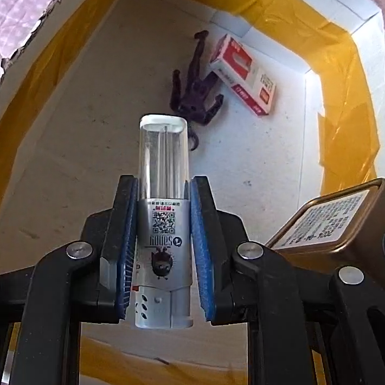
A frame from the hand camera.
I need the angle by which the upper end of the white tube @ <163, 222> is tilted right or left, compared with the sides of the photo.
right by 2 degrees
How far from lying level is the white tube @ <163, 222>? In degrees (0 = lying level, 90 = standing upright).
3 degrees
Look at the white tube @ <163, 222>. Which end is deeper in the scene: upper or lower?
upper
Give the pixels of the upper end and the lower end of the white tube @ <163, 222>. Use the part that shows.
<166, 115> and <160, 328>
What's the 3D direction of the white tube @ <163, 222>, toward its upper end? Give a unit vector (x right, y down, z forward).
(-0.01, -0.96, 0.29)
